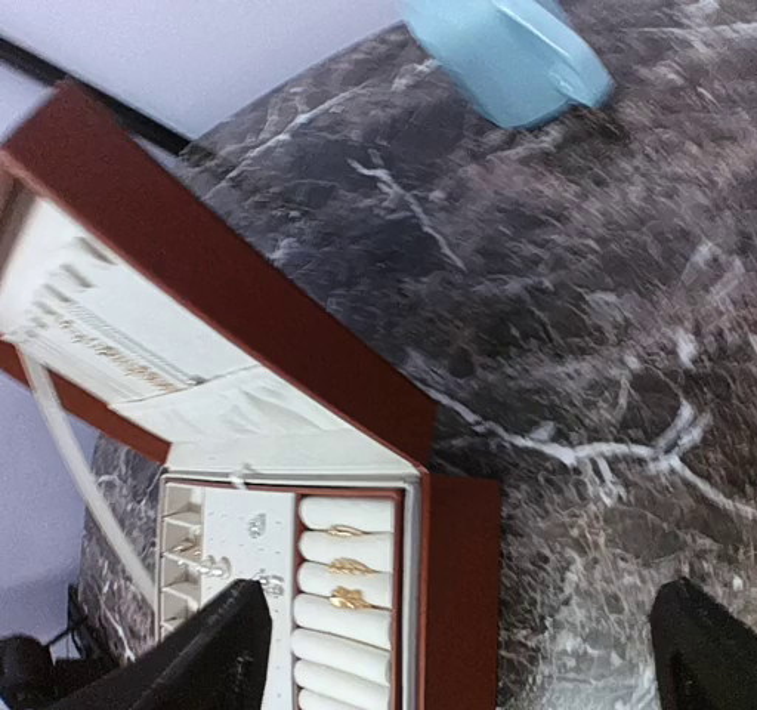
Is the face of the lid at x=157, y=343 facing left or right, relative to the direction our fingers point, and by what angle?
11 degrees left

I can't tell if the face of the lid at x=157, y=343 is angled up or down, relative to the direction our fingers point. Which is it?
Down

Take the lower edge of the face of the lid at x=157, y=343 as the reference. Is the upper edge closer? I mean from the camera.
Yes

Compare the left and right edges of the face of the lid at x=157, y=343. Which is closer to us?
Right

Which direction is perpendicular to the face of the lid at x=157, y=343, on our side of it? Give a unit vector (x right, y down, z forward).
x=-0.25, y=0.83, z=-0.49

